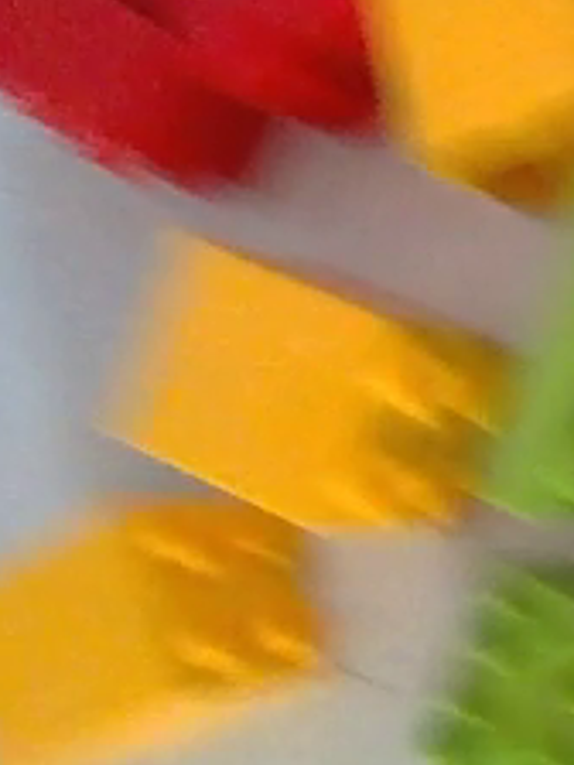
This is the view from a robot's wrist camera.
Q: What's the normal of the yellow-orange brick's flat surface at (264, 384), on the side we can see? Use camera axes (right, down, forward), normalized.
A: (-0.61, -0.07, -0.79)
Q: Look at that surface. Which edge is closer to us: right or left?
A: the right edge
